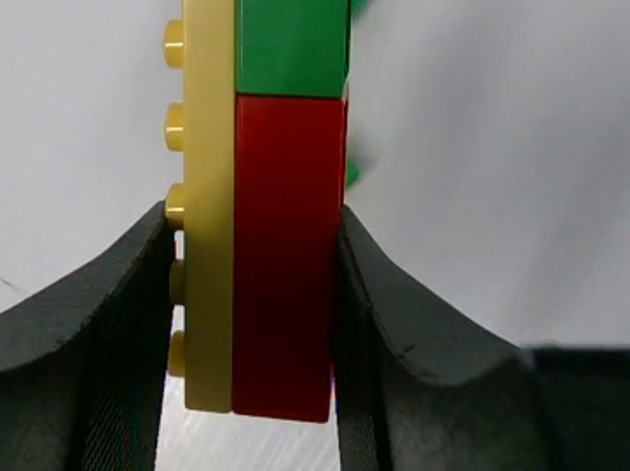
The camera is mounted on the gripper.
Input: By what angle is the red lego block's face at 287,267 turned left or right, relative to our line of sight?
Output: 2 degrees left
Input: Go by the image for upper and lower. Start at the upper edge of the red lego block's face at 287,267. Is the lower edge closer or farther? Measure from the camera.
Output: Farther
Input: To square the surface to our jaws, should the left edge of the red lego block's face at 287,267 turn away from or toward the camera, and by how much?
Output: Turn it 2 degrees toward the camera
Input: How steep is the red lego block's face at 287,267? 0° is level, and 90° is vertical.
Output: 18 degrees
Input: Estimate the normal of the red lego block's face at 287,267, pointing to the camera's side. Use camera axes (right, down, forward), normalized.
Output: [0.00, 0.33, -0.95]
